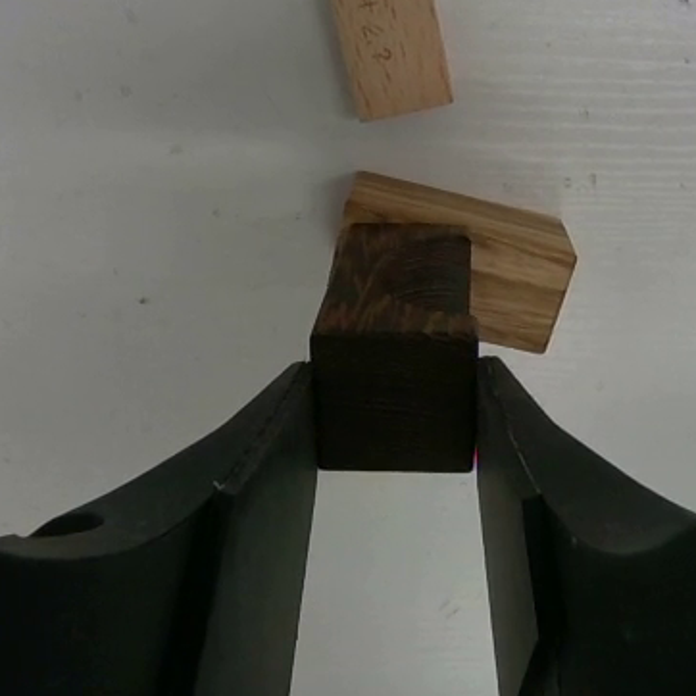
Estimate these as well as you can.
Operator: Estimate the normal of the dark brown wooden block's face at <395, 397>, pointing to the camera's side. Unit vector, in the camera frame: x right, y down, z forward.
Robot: x=-0.08, y=0.40, z=-0.91
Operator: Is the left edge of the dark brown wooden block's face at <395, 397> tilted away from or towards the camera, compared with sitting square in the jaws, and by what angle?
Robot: 1 degree towards
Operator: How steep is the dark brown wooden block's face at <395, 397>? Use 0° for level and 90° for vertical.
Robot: 5 degrees
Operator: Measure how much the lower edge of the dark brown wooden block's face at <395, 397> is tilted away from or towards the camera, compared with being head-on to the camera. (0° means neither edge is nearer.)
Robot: 27 degrees away
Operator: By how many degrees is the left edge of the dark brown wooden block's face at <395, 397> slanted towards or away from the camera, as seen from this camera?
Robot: 1 degree away
